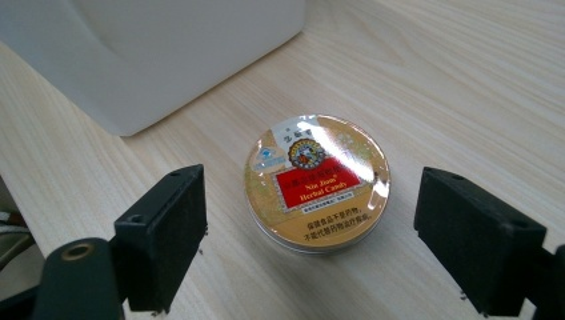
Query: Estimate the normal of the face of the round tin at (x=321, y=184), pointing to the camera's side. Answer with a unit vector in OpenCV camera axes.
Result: [-0.07, -0.47, -0.88]
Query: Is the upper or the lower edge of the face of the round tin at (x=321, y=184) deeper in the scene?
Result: upper
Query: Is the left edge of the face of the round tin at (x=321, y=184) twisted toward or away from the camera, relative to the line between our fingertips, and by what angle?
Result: 4 degrees away
